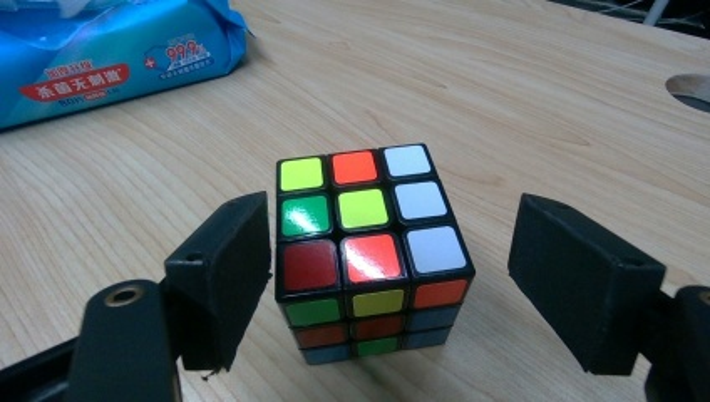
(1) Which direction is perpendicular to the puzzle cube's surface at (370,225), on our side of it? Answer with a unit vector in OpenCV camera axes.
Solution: (-0.04, -0.60, -0.80)
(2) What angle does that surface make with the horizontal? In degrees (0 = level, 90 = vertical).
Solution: 4°.
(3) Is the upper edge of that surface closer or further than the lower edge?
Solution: Further.
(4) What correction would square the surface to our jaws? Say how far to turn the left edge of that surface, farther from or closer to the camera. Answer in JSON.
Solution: {"turn": "closer", "degrees": 3}
